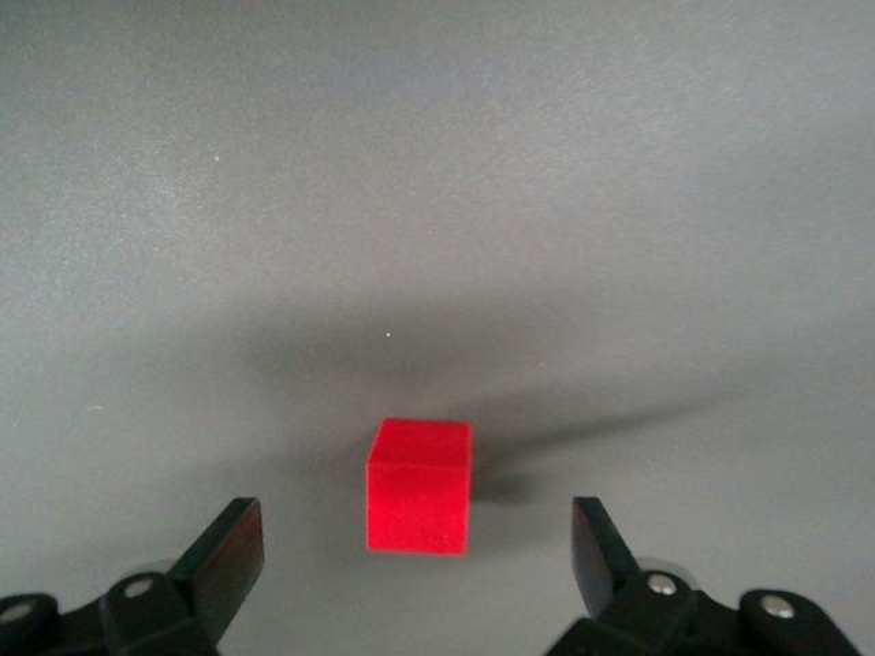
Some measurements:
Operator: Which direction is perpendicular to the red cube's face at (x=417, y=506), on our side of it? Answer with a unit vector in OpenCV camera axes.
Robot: x=-0.05, y=0.18, z=-0.98
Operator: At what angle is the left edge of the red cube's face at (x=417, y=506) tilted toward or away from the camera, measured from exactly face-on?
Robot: away by 6°
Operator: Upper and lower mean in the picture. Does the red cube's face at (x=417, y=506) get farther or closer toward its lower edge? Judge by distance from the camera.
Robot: farther
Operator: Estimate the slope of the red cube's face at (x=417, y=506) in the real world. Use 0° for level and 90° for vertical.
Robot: 3°
